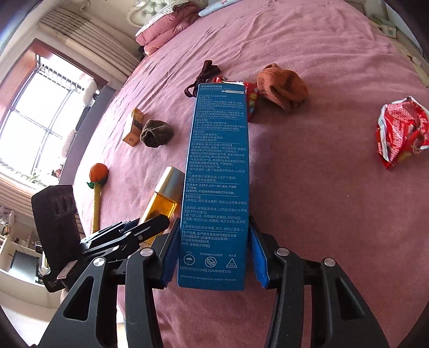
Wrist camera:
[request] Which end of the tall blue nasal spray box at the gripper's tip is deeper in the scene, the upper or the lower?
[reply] The upper end.
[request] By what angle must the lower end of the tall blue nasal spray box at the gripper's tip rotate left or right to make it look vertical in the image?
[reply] Turn it 3 degrees right.
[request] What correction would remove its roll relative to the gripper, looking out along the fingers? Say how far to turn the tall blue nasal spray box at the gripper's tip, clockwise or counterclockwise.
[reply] Turn it 3 degrees counterclockwise.
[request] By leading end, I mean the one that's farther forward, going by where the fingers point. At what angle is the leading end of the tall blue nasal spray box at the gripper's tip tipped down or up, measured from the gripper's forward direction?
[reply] 59 degrees up.
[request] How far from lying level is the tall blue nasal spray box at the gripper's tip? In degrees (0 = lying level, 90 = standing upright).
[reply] 5 degrees.
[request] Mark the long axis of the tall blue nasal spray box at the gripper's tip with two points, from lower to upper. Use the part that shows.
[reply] 212,290 and 221,81
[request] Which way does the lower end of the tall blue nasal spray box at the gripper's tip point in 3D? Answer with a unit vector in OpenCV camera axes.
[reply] [-0.05, 0.95, -0.32]
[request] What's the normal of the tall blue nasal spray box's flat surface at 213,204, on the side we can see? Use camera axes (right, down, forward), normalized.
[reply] [-0.07, -0.32, -0.94]
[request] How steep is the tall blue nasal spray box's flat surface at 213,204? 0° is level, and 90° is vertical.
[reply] 31 degrees.
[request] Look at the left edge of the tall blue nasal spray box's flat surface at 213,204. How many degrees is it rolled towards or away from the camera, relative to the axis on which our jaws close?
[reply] 4 degrees away from the camera.
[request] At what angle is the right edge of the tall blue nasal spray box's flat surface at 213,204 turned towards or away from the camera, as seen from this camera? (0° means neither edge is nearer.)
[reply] 4 degrees towards the camera.
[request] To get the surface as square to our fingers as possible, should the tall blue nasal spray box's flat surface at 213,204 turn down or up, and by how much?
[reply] Turn it 32 degrees down.
